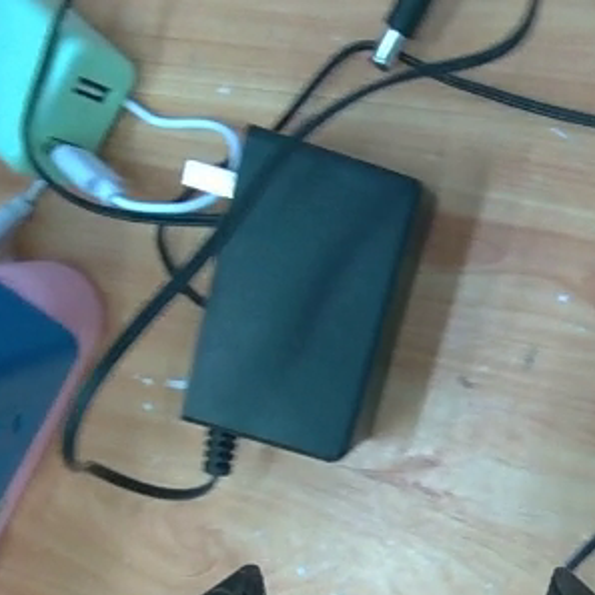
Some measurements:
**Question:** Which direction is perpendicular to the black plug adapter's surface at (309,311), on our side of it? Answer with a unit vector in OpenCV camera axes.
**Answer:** [-0.28, 0.00, -0.96]

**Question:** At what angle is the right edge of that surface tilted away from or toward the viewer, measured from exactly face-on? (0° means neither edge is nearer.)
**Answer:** 15° toward.

